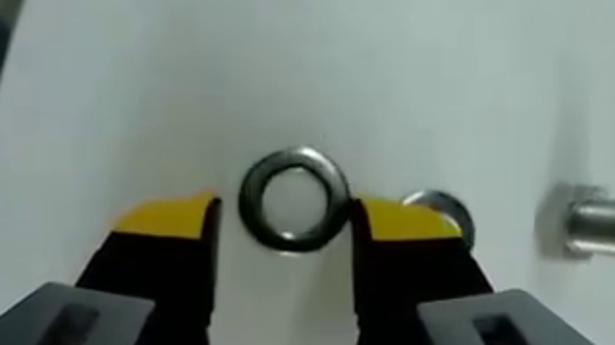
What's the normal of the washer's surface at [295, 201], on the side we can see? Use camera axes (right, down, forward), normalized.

x=0.06, y=0.03, z=-1.00

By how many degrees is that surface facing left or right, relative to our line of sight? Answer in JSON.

{"direction": "right", "degrees": 2}

